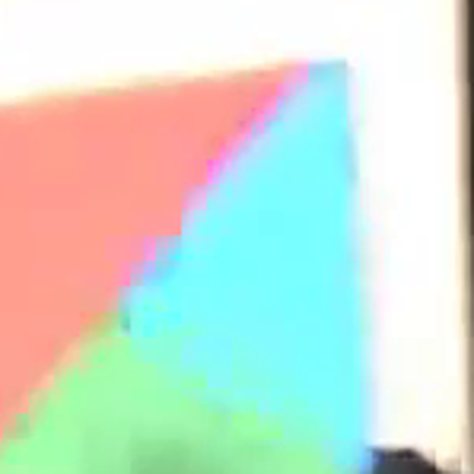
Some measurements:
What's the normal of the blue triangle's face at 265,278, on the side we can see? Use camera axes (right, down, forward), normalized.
[0.14, 0.40, -0.91]
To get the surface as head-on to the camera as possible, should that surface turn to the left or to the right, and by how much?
Turn it left by 10°.
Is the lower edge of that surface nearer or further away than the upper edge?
Further away.
